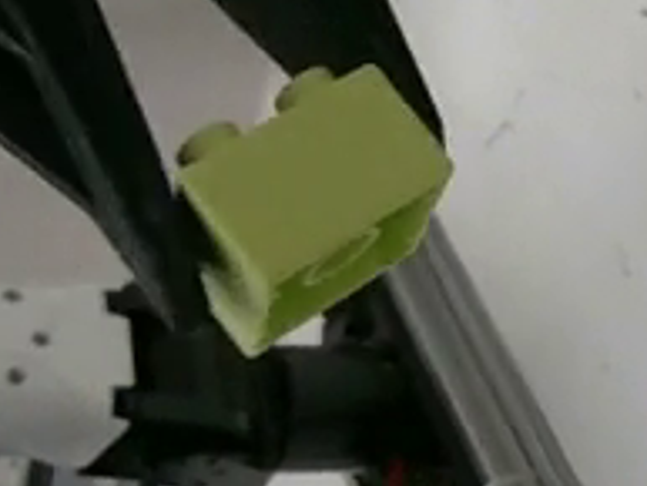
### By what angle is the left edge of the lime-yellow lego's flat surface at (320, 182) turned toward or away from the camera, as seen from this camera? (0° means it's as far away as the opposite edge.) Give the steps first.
Normal (right, down, forward): [0.09, -0.32, -0.94]
Result: 6° toward the camera

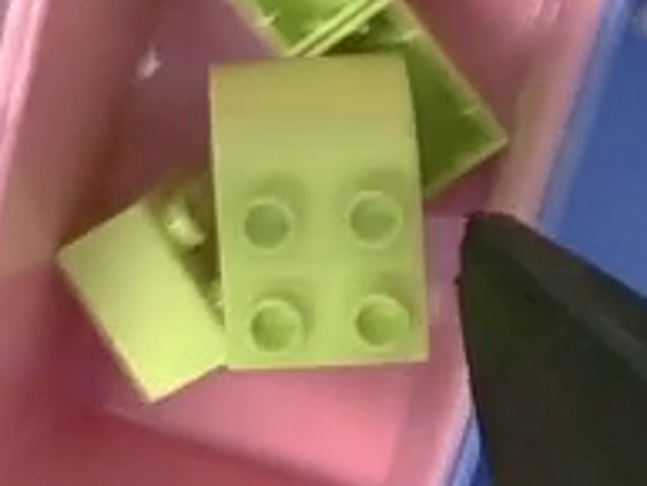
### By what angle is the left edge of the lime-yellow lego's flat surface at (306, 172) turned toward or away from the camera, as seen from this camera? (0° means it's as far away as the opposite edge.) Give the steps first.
Normal (right, down, forward): [-0.02, 0.07, -1.00]
Result: 2° away from the camera

